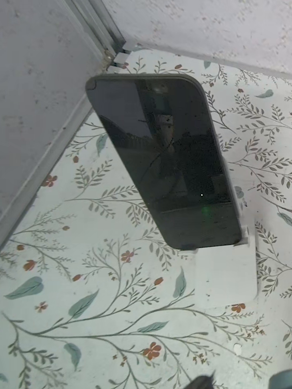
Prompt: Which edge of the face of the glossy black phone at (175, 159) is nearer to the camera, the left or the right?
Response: right

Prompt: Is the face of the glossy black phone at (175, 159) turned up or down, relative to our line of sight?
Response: down

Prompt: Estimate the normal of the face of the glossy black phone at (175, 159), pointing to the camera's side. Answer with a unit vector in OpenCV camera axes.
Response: (-0.30, 0.57, -0.77)

